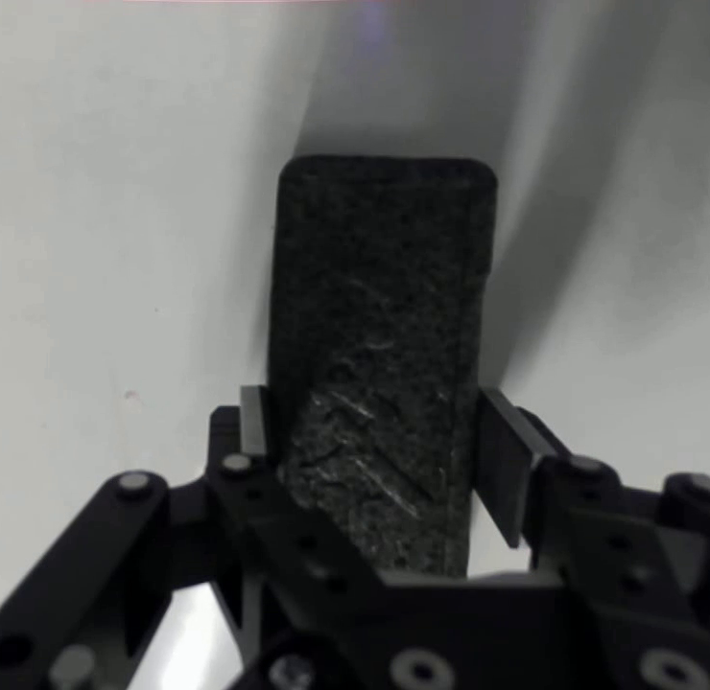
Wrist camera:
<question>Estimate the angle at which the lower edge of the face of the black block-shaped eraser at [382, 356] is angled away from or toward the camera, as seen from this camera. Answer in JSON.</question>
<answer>{"direction": "away", "degrees": 8}</answer>
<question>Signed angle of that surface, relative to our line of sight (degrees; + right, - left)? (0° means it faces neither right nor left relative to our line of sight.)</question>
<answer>5</answer>
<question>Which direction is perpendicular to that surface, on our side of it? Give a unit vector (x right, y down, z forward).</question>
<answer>[0.05, 0.12, -0.99]</answer>
